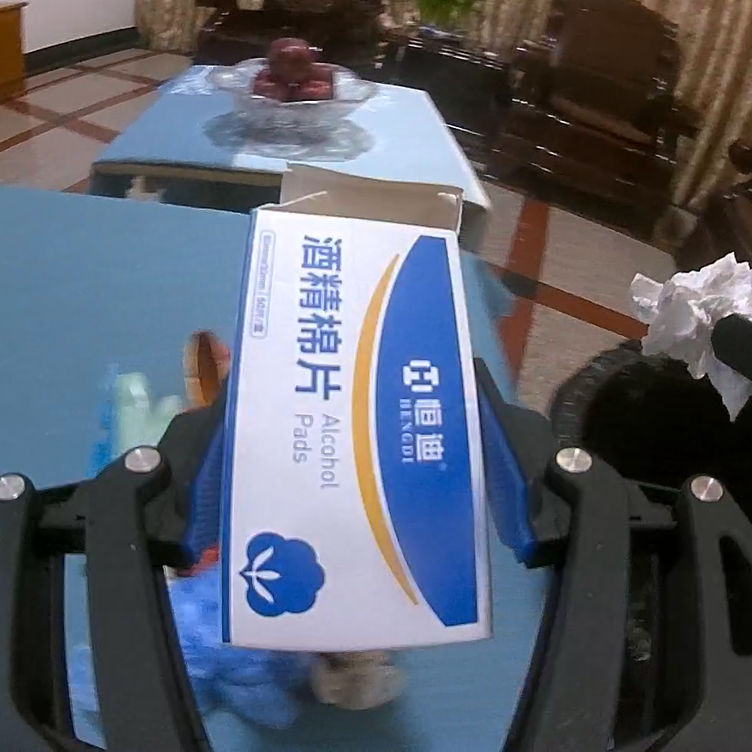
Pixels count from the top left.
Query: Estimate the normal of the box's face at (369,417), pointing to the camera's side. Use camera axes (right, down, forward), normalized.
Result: (0.15, -0.34, -0.93)
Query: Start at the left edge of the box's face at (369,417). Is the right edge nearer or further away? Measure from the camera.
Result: Further away
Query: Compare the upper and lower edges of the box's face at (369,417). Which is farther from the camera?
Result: Upper
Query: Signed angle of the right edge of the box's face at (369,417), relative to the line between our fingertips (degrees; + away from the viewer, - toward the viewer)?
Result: 6
